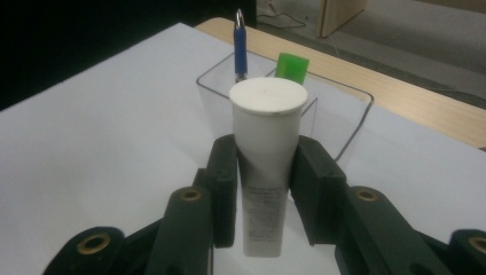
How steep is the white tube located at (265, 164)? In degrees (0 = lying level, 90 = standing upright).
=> 76 degrees
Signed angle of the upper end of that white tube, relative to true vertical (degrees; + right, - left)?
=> 3
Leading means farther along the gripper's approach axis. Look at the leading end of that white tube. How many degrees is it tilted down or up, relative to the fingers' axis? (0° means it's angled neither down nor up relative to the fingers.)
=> down by 72 degrees
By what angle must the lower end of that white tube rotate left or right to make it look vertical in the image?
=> turn it right by 2 degrees
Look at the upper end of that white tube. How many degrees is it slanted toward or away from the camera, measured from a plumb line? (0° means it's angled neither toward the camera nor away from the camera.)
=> away by 14 degrees
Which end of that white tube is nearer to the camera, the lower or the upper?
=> upper
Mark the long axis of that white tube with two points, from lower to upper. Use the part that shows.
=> (262, 256) and (268, 77)
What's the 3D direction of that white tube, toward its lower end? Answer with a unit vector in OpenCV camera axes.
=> (0.03, 0.81, 0.59)
